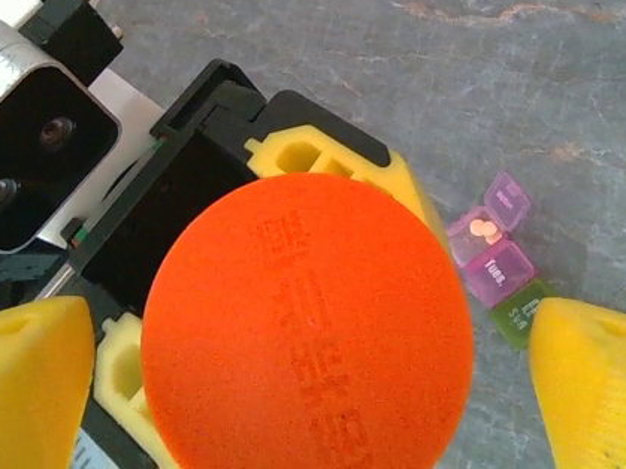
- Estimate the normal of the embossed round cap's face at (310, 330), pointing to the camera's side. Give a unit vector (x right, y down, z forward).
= (-0.04, -0.19, -0.98)
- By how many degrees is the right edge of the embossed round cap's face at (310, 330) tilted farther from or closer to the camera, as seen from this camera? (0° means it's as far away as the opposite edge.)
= 2° closer
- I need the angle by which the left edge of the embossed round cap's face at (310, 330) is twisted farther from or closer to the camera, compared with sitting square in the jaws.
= 2° farther
